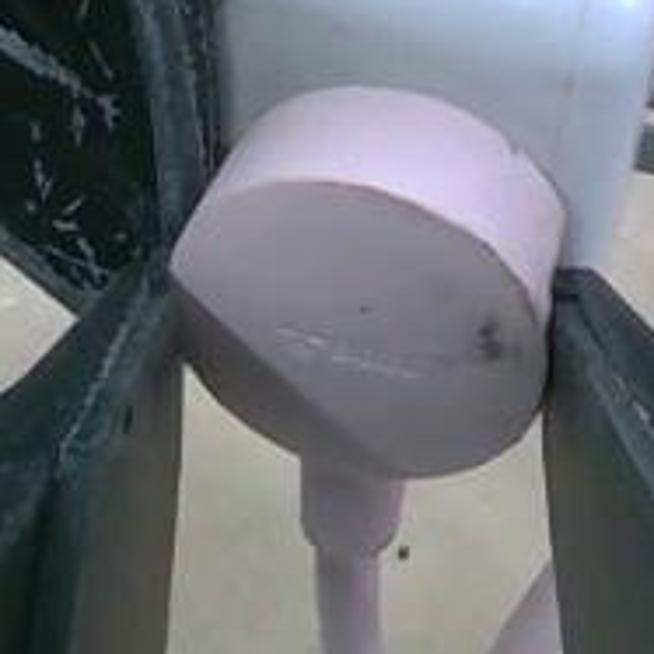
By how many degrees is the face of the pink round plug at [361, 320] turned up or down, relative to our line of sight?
down by 41°
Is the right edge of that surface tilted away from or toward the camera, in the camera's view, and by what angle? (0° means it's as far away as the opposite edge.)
toward by 16°
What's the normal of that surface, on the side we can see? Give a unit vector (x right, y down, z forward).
[-0.23, 0.64, -0.73]
